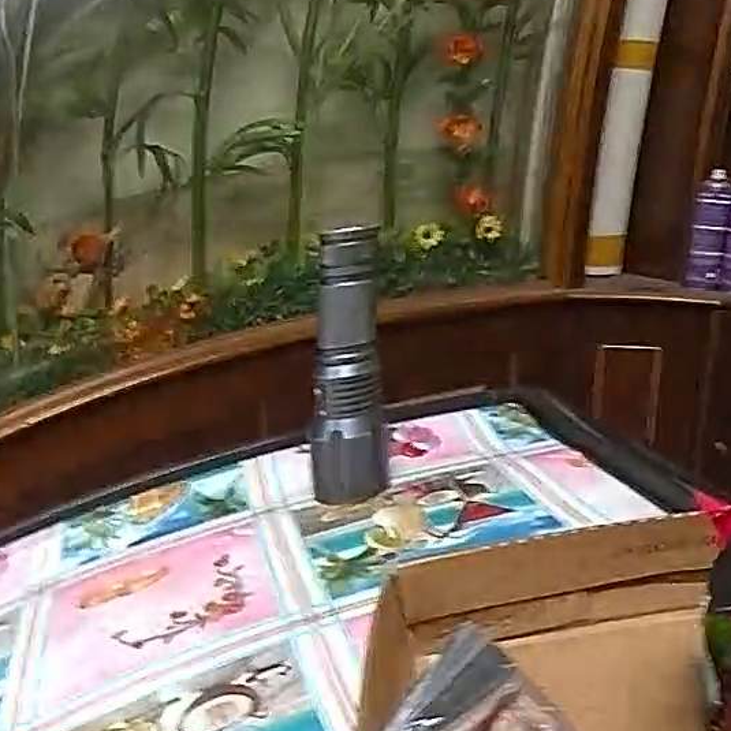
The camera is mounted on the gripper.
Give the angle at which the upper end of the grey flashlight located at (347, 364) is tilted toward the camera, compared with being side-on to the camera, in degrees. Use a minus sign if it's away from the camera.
6
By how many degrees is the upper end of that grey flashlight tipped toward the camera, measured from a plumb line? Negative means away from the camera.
-5
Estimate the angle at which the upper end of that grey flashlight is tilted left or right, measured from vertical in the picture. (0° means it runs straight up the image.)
0°
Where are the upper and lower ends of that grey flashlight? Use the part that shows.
(353, 225) and (351, 503)
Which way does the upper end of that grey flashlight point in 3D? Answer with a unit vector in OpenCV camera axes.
(-0.06, -0.99, -0.11)
